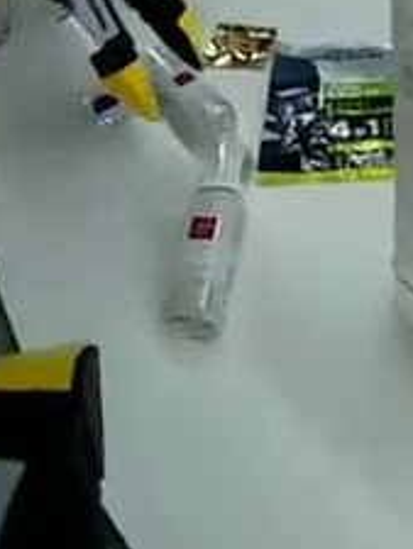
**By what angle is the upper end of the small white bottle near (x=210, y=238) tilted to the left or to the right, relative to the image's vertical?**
12° right

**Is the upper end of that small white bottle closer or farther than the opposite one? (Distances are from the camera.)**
farther

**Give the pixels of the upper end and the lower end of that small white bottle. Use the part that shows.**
(x=233, y=139) and (x=191, y=338)

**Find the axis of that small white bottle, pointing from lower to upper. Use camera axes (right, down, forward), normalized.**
[0.18, -0.83, 0.52]

